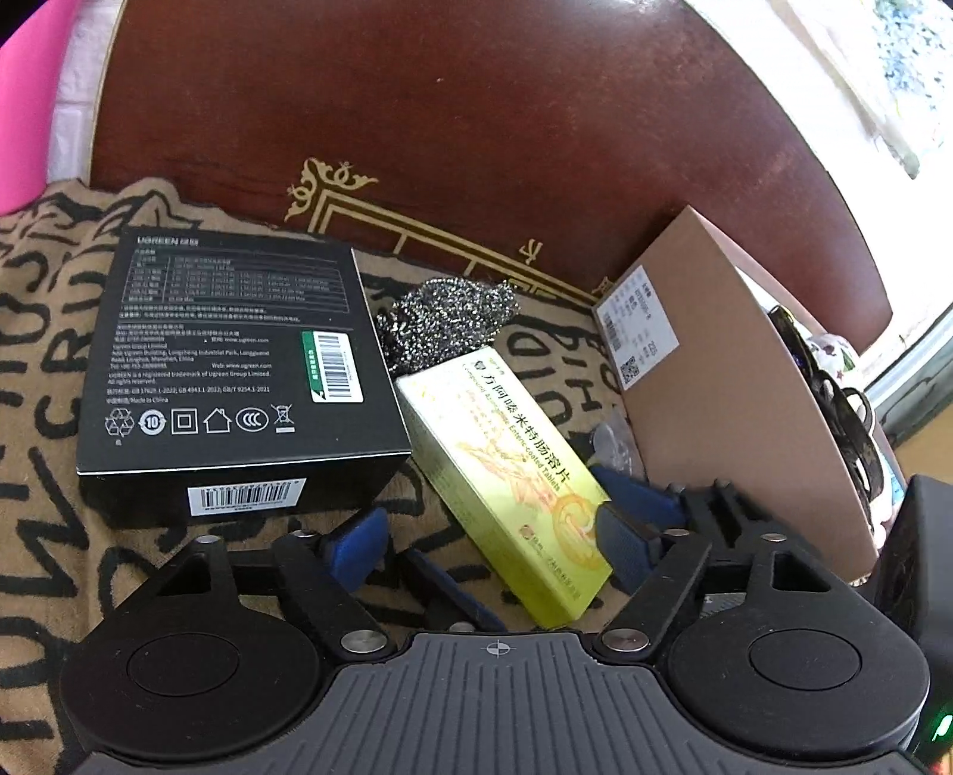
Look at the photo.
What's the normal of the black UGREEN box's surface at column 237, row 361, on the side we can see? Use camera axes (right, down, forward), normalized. [0.51, -0.56, -0.65]
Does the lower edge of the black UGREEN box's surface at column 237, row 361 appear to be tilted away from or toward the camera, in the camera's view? toward
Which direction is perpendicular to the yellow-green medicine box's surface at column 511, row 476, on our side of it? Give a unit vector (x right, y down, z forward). [0.49, -0.56, -0.67]
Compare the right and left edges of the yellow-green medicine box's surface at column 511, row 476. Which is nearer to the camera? left
